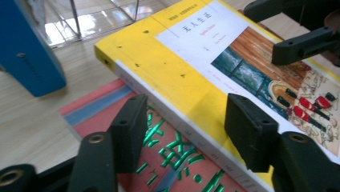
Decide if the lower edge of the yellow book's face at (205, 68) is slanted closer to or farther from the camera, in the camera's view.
closer

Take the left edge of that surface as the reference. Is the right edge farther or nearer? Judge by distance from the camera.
farther

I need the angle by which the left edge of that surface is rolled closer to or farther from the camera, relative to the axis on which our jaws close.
closer by 13°

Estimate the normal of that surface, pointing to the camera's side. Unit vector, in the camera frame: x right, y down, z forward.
(0.23, -0.51, -0.83)

